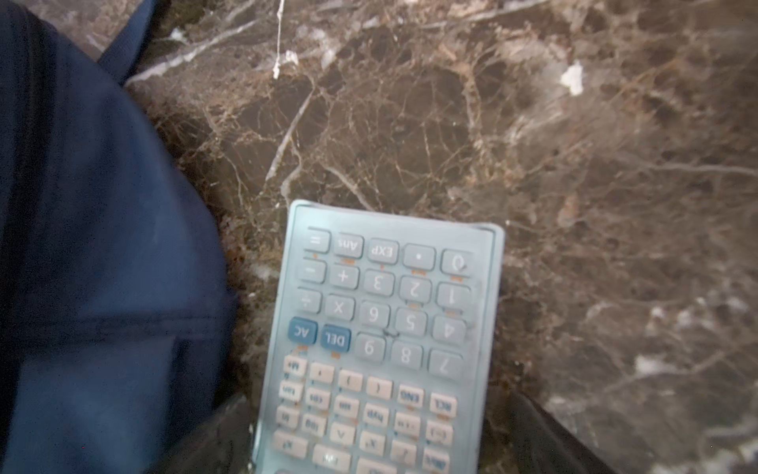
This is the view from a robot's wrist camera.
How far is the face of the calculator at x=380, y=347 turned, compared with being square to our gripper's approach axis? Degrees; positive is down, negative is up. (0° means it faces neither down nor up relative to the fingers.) -30
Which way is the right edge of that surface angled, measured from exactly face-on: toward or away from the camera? Toward.
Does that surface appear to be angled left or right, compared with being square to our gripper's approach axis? Left.
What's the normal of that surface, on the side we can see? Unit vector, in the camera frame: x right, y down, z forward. [-0.15, -0.05, -0.99]
